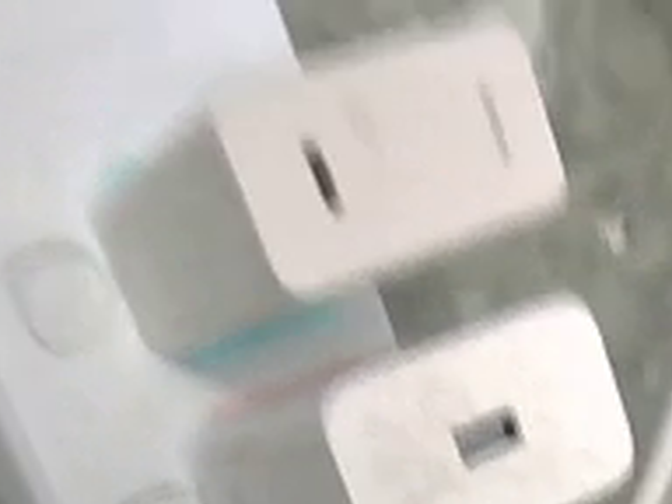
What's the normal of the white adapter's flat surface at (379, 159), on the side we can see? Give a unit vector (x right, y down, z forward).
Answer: [0.37, -0.24, -0.90]
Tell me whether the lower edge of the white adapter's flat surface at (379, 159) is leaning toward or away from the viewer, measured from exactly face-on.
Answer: toward the viewer
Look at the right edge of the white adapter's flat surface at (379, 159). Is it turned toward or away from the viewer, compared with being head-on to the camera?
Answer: away from the viewer
